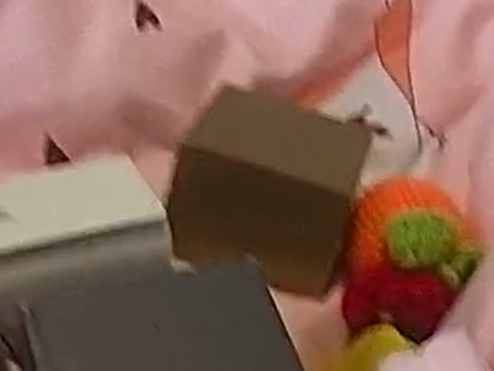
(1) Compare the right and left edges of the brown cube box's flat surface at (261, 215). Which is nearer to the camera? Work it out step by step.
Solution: Normal (right, down, forward): [-0.17, 0.29, -0.94]
Result: right
